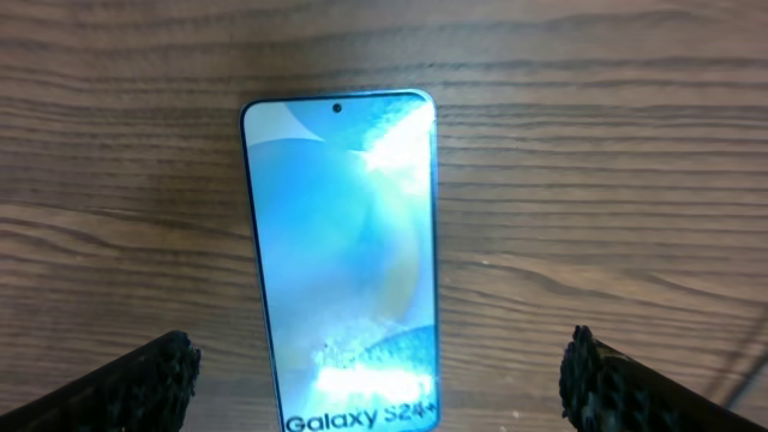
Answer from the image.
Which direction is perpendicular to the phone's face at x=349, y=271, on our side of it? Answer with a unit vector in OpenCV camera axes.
(0.13, 0.20, -0.97)
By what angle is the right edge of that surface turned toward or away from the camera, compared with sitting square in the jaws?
away by 8°
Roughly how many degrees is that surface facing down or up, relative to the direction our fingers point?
up by 14°
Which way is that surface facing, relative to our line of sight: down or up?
down
